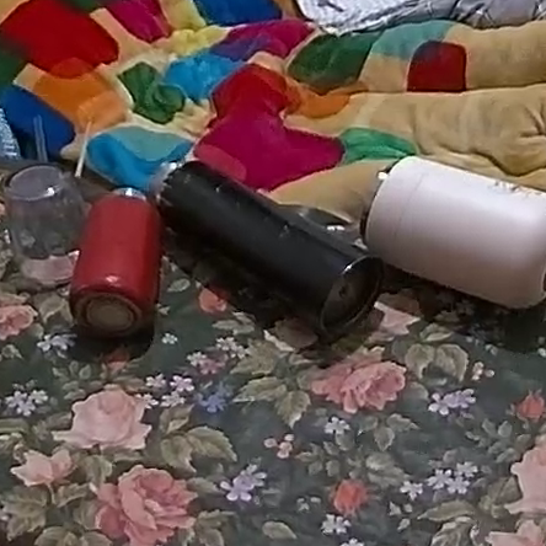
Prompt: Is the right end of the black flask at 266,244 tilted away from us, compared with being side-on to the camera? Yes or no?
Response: no

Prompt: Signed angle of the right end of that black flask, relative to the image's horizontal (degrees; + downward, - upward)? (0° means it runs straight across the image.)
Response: 33

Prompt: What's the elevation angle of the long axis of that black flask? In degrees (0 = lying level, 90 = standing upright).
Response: 3°

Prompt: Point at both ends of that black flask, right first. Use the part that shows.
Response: 370,310 and 165,175

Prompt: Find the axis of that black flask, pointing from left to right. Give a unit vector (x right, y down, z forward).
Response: [0.67, 0.48, -0.56]

